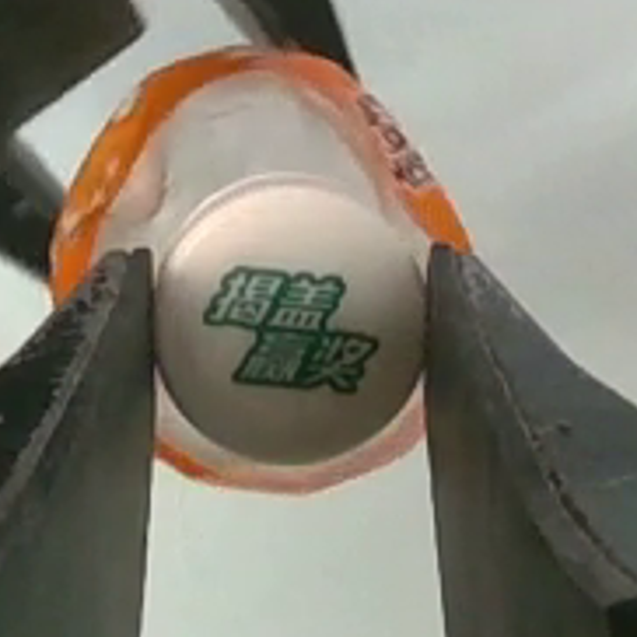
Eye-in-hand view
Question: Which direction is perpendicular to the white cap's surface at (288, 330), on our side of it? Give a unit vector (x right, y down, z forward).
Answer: [0.09, 0.29, -0.95]

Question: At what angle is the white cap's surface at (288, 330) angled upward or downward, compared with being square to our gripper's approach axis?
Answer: 42° up

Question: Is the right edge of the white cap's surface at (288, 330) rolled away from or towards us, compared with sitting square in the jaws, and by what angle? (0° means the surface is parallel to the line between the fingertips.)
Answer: 5° away

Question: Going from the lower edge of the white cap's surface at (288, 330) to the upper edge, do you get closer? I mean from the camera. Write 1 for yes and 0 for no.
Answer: 1

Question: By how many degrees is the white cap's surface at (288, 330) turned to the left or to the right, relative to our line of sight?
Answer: 4° right

